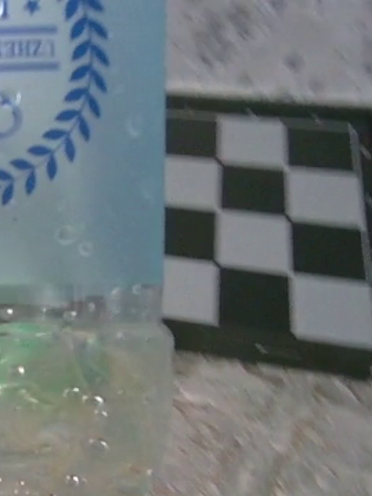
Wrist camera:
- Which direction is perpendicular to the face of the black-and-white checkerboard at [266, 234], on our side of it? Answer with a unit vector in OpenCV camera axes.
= (0.26, -0.56, -0.78)
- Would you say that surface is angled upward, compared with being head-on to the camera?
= Yes
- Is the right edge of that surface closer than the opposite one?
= No
